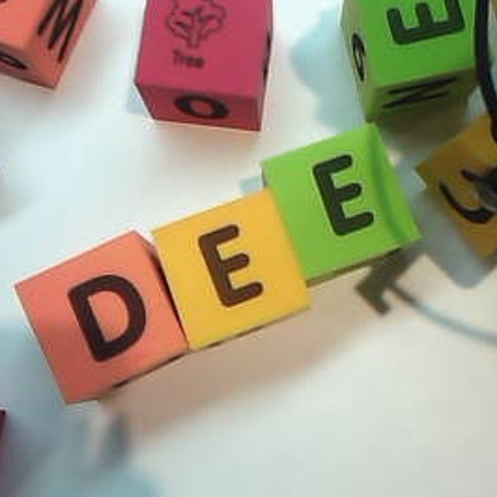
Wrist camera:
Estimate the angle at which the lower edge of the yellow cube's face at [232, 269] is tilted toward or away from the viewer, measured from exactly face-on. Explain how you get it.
Normal (right, down, forward): (-0.03, -0.13, -0.99)
Result: toward by 6 deg

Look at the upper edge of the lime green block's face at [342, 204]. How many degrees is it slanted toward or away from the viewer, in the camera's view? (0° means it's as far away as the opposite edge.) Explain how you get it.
Normal (right, down, forward): (-0.02, -0.11, -0.99)
Result: away by 9 deg

